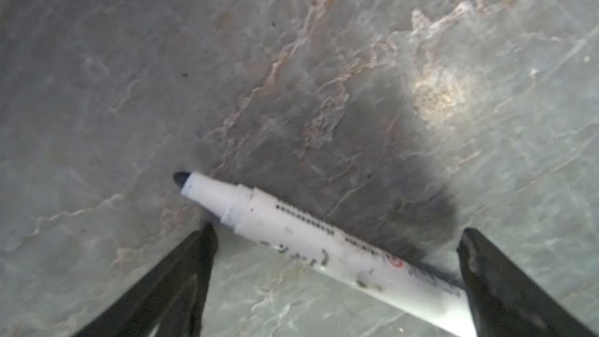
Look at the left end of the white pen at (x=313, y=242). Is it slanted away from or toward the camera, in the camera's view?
toward the camera
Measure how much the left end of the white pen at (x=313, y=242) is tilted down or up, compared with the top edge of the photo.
26° up
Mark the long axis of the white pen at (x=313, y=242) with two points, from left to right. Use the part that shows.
(x=174, y=173) and (x=477, y=323)
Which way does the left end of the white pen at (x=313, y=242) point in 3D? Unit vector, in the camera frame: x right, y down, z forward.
[-0.88, -0.44, -0.18]
